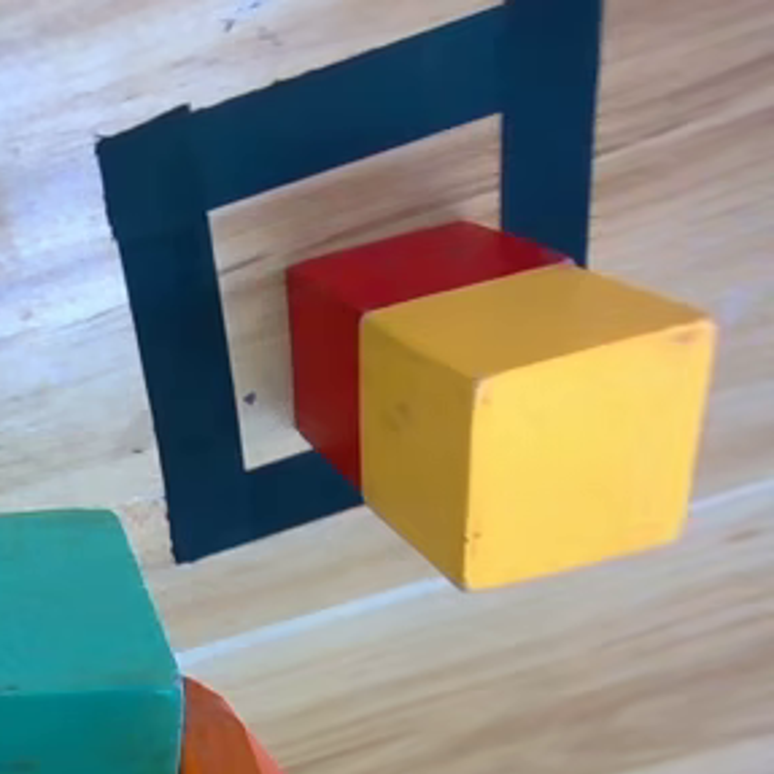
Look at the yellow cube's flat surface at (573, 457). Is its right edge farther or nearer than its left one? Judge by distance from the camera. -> Farther.
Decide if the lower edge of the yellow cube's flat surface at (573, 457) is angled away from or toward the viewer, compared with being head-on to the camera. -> Away.
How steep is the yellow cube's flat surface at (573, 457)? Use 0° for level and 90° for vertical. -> 1 deg.
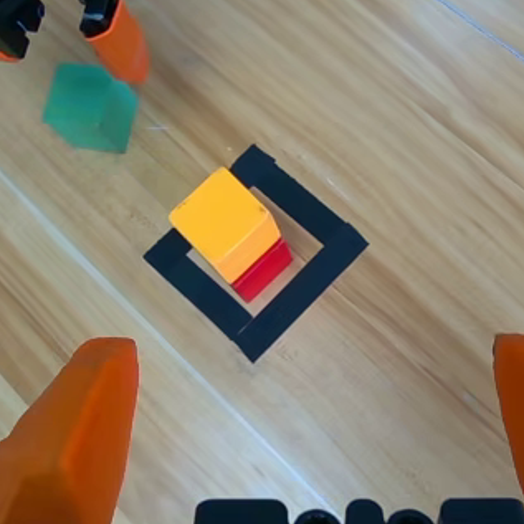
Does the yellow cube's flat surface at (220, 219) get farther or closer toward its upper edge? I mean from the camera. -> Farther.
